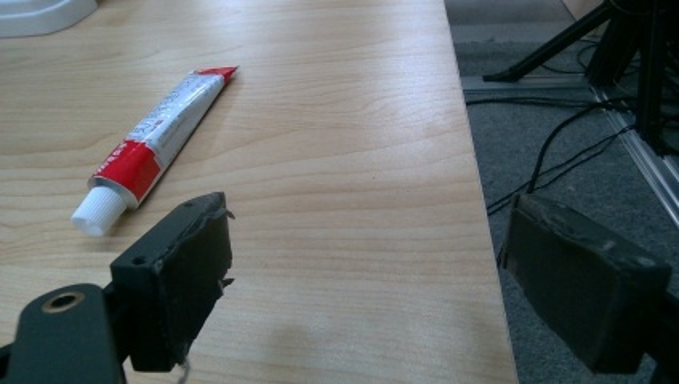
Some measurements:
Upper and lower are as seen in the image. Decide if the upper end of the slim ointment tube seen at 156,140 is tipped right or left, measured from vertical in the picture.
right
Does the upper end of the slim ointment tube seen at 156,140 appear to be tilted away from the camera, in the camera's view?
yes
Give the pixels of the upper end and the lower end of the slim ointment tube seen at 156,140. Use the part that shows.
224,58 and 81,230
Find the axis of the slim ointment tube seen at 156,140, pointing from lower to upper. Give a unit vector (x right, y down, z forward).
x=0.17, y=-0.72, z=0.67
